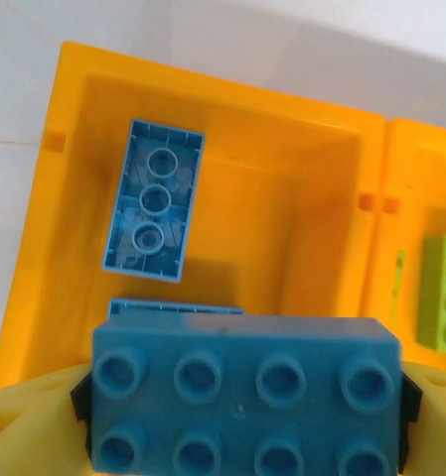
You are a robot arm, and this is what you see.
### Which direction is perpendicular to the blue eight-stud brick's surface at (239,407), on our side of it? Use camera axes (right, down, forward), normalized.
(-0.09, 0.03, -1.00)

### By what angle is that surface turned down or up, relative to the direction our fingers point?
24° up.

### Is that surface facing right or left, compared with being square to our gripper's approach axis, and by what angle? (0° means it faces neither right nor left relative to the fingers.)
2° left.

